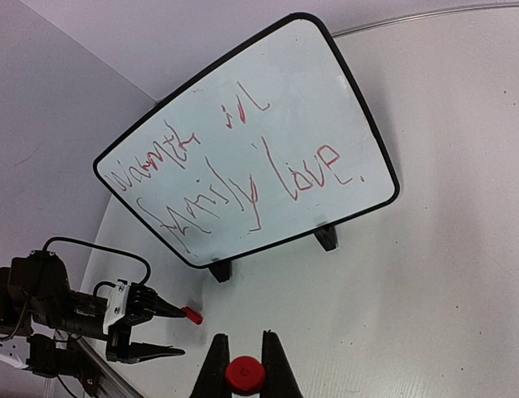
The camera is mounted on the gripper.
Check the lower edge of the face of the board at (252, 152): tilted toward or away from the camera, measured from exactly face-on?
away
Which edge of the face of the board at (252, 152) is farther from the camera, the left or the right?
left
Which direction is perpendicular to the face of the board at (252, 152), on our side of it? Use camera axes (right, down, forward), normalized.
x=-0.13, y=0.64, z=-0.76
